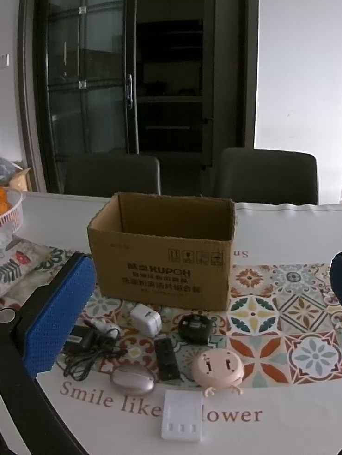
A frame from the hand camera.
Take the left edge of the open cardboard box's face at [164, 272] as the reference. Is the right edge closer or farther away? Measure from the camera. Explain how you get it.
Normal (right, down, forward): [-0.23, 0.51, -0.83]
Result: Closer.
